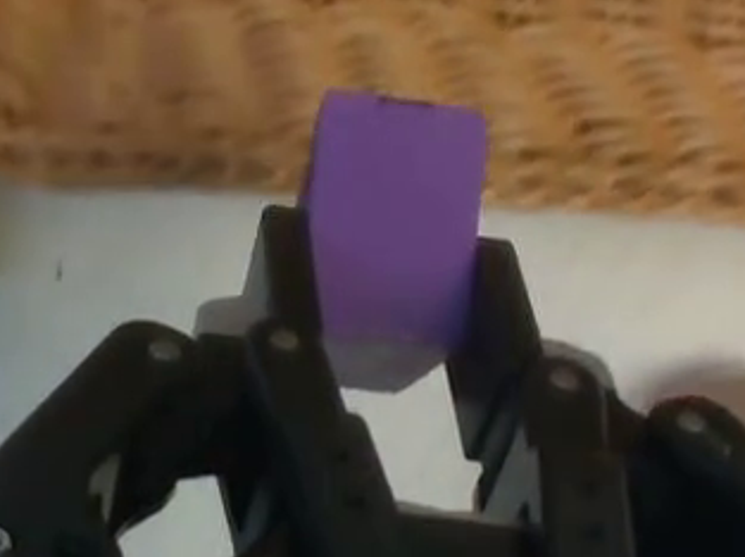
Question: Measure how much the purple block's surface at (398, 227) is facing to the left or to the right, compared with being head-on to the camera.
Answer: 13 degrees right.

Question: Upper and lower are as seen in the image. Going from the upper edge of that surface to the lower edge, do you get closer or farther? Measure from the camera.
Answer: Closer.

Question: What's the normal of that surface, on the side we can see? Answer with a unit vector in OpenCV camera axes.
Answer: x=0.21, y=-0.29, z=-0.93

